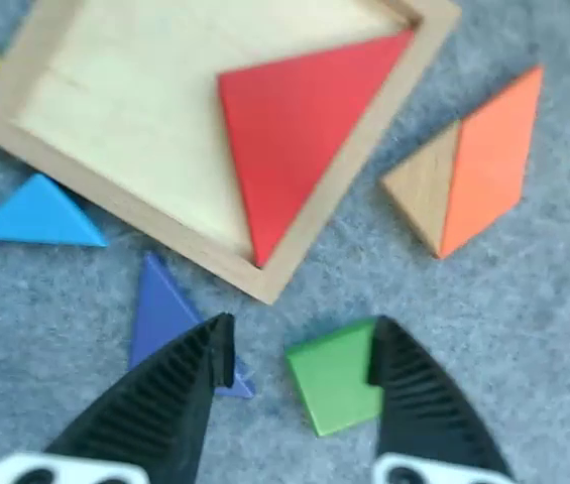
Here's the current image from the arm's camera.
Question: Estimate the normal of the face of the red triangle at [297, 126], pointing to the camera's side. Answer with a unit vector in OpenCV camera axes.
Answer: (0.09, 0.11, -0.99)

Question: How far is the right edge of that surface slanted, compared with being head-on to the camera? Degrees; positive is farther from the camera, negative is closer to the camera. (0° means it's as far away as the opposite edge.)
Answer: 6

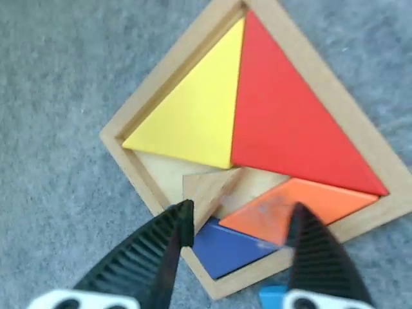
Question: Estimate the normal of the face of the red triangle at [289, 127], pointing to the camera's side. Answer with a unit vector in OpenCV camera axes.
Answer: (-0.45, 0.21, -0.87)

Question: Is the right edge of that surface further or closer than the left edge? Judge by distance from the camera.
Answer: Closer.

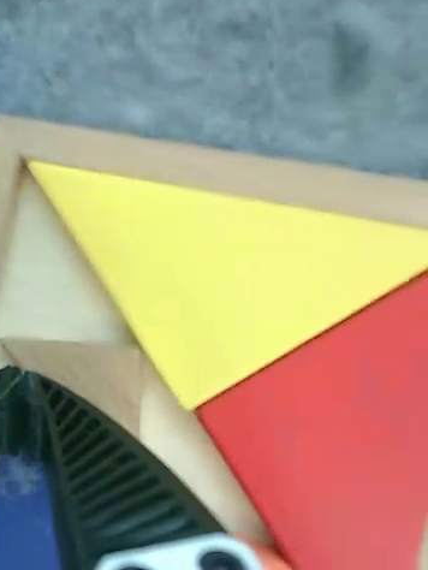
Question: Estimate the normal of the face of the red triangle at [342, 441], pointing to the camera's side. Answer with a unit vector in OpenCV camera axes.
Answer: (0.11, -0.05, -0.99)

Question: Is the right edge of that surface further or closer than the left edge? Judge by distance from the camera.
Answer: Further.

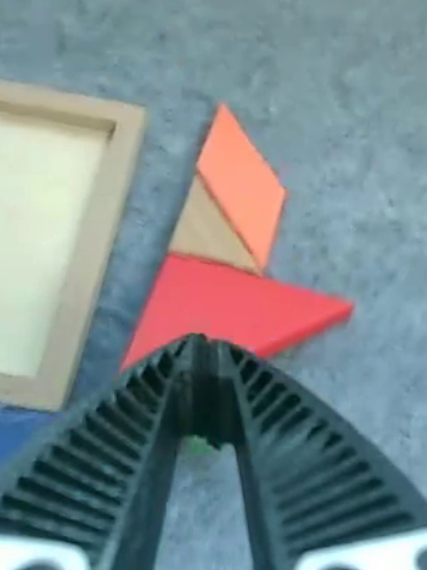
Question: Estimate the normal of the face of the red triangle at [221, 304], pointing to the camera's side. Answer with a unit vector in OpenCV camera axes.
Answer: (0.04, -0.47, -0.88)

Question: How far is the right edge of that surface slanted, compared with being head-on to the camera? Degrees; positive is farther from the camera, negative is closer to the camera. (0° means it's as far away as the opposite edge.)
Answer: 3

